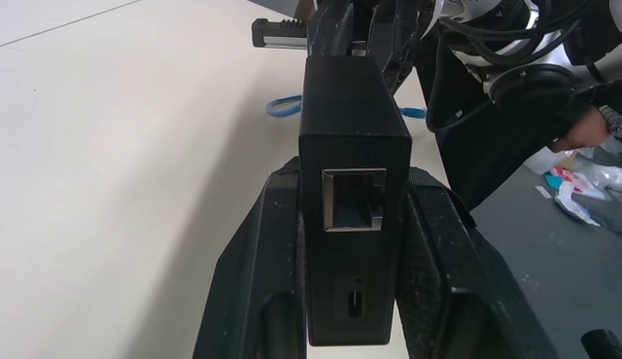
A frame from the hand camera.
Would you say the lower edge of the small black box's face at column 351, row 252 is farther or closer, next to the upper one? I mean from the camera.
farther

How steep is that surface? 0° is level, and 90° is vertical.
80 degrees

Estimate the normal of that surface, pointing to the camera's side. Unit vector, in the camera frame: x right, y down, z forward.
(-0.07, 0.45, -0.89)

